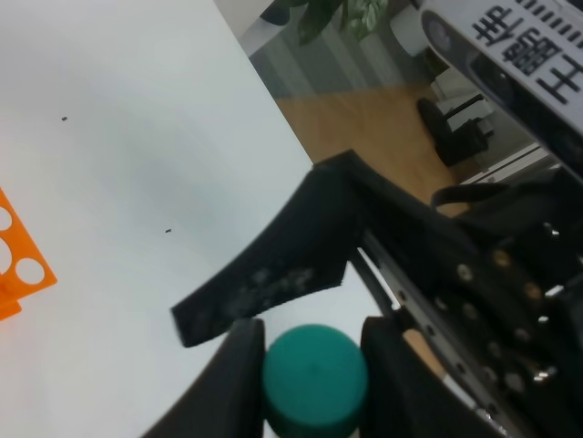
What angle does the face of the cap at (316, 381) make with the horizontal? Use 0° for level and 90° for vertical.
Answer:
48 degrees
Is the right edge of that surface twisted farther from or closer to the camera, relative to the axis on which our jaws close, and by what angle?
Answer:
0 degrees
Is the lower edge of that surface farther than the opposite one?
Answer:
No
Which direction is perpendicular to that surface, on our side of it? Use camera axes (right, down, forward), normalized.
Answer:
(-0.01, -0.71, -0.70)
